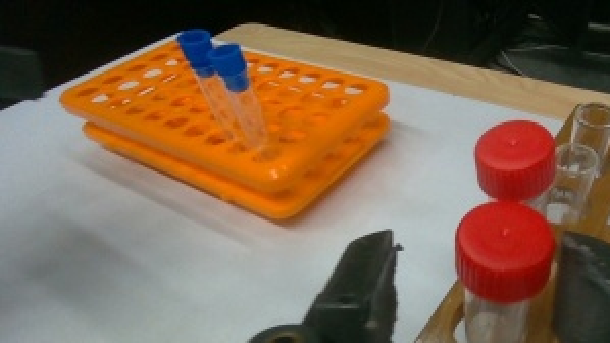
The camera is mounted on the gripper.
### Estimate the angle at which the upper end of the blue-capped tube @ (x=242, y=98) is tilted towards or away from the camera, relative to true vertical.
5° towards

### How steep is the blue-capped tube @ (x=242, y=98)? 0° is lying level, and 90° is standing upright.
85°

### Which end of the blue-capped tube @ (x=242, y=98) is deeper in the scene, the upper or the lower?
lower

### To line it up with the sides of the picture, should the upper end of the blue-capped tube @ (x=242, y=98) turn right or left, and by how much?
turn it 20° right

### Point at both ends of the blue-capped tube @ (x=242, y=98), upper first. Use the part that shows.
(x=223, y=45) and (x=260, y=147)

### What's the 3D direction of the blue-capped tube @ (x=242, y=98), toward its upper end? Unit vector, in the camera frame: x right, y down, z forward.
[-0.20, -0.75, -0.63]

